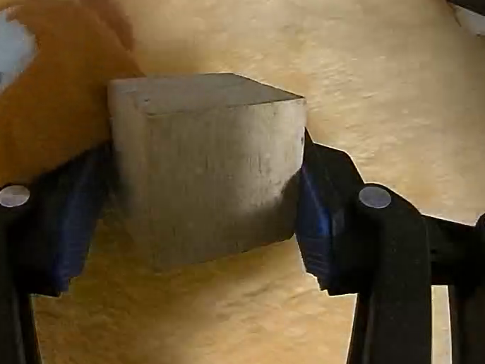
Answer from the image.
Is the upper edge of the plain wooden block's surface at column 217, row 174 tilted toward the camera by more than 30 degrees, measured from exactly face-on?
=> no
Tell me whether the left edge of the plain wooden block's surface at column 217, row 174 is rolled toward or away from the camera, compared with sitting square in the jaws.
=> toward
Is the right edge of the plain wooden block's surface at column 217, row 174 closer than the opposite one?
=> no
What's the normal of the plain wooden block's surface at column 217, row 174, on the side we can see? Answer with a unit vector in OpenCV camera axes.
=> (0.39, 0.36, -0.85)
